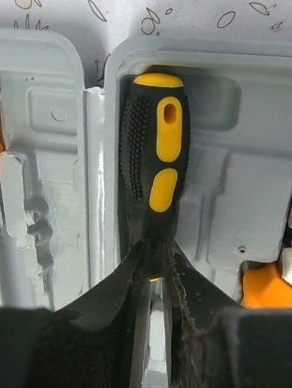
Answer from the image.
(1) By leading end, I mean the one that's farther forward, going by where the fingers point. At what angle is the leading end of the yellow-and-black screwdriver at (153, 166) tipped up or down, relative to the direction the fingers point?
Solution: up by 64 degrees
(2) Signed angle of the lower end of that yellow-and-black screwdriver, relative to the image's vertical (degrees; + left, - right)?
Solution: 3
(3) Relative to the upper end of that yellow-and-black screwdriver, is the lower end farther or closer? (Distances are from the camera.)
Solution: farther
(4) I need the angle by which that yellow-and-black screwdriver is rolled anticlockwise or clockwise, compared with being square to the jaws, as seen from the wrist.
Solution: clockwise by 4 degrees
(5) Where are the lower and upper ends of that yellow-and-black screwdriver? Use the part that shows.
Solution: (148, 256) and (157, 73)
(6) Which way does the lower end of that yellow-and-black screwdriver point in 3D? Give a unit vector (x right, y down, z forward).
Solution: [-0.04, 0.92, 0.39]
